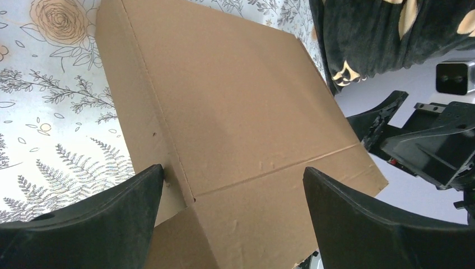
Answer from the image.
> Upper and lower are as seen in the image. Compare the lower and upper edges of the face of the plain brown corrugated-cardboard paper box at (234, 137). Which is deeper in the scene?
upper
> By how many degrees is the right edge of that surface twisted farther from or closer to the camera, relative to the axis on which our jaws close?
35 deg farther
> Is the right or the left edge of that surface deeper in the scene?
right
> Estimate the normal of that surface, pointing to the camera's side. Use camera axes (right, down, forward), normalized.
x=0.57, y=-0.45, z=-0.68
